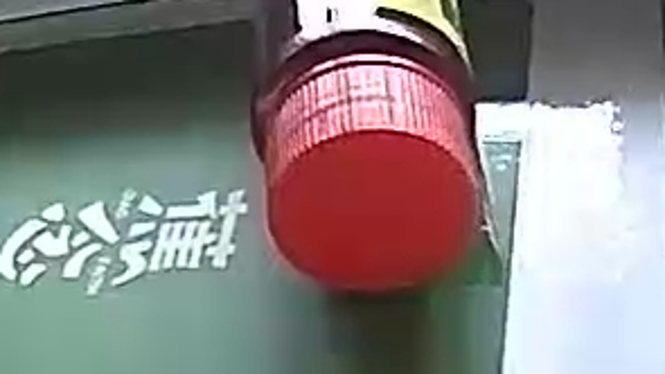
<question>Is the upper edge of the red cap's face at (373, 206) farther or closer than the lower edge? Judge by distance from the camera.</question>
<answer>Closer</answer>
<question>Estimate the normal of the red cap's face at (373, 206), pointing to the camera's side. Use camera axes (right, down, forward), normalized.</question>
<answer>[-0.01, 0.53, -0.85]</answer>
